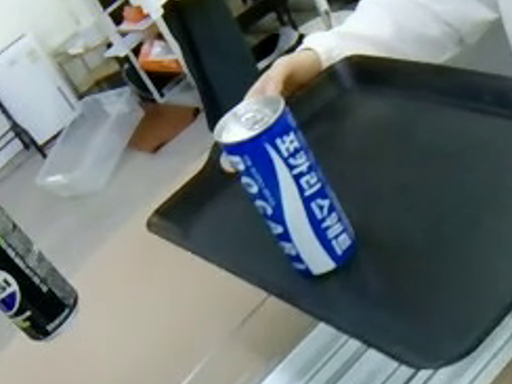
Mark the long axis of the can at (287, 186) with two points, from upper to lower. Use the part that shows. (241, 102) and (333, 270)
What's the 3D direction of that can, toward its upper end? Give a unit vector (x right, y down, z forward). (-0.46, -0.78, -0.42)
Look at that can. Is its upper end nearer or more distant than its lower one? nearer
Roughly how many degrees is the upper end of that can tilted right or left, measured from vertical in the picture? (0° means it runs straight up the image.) 29° left
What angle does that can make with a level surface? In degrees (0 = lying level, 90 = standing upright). 85°
